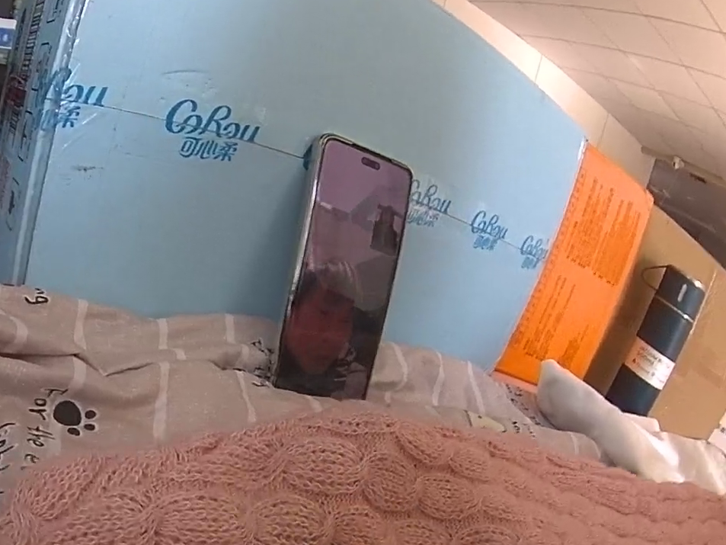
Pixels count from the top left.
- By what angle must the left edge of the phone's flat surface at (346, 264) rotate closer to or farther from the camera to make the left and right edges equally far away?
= turn it 37° farther from the camera
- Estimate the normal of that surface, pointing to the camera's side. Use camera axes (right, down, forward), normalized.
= x=0.62, y=0.11, z=-0.77
